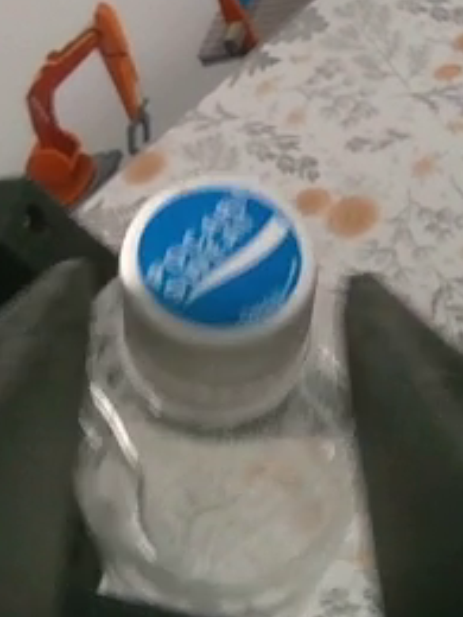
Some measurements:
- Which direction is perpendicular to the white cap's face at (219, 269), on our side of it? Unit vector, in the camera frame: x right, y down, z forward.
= x=0.03, y=-0.41, z=-0.91
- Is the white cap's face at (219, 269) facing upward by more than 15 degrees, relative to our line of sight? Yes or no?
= yes
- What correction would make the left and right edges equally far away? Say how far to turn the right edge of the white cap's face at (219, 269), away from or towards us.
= turn it 1 degree towards us
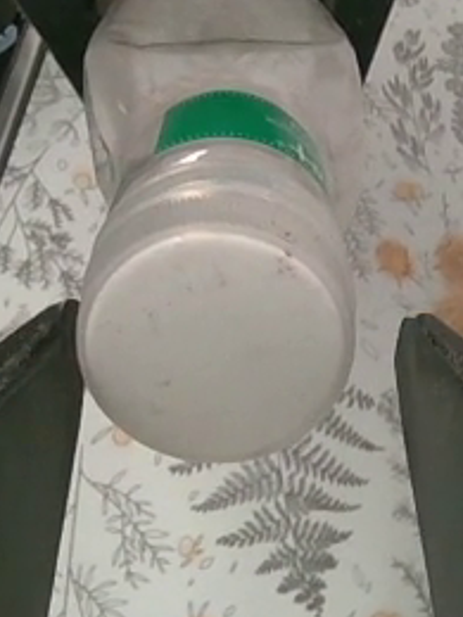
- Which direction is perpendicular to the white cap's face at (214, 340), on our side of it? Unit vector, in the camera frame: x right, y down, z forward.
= x=0.00, y=0.47, z=-0.88
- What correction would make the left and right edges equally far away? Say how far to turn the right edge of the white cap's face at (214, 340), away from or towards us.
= turn it 1 degree away from us
